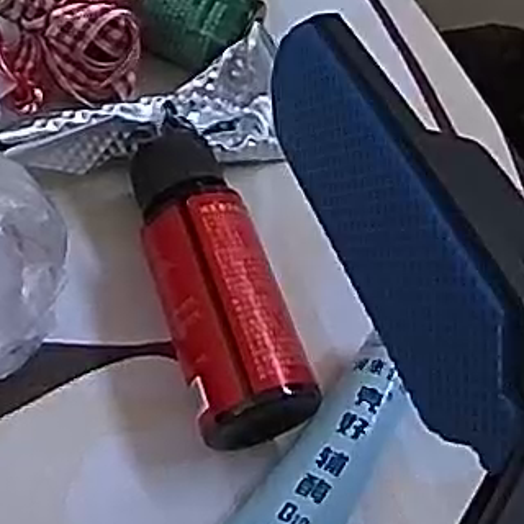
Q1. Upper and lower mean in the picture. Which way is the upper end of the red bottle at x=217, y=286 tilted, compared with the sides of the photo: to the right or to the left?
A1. Left.

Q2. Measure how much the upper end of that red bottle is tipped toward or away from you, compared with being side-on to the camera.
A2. 29° away.

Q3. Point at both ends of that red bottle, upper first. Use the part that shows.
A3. x=161, y=131 and x=269, y=440

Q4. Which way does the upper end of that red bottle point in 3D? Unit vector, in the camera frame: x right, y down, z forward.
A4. [-0.34, -0.81, 0.48]

